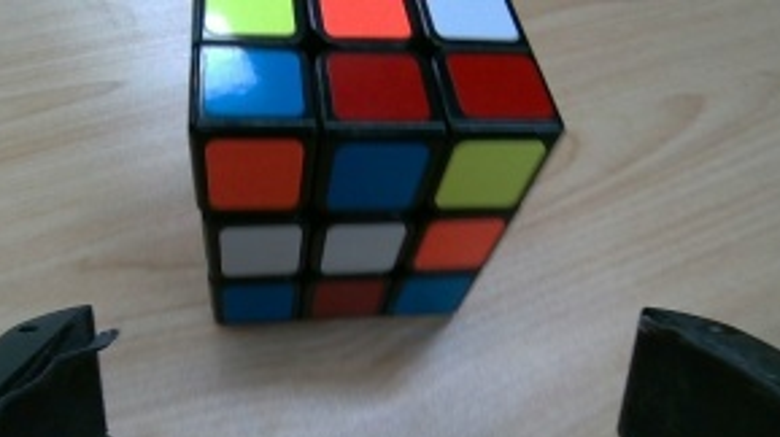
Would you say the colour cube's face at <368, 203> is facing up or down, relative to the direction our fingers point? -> down
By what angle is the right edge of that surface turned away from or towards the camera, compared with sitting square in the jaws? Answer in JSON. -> {"direction": "away", "degrees": 5}
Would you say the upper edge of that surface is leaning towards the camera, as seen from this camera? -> yes
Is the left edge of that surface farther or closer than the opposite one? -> closer
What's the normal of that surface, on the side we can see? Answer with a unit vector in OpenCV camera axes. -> x=0.17, y=0.76, z=-0.62
